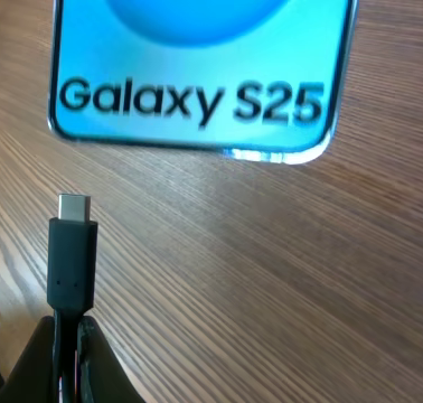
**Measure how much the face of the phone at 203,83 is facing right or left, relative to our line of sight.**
right by 5°

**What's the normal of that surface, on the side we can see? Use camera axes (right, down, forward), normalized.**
x=0.12, y=0.15, z=-0.98

